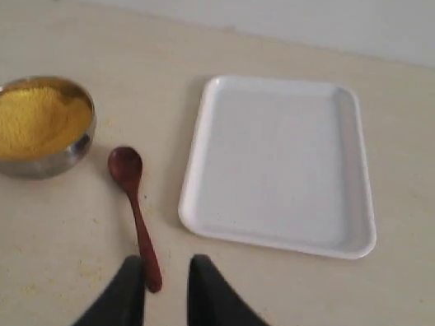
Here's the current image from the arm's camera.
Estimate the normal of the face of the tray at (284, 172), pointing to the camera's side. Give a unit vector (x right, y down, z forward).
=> x=0.06, y=-0.64, z=-0.77
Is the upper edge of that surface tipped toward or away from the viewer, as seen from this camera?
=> away from the viewer
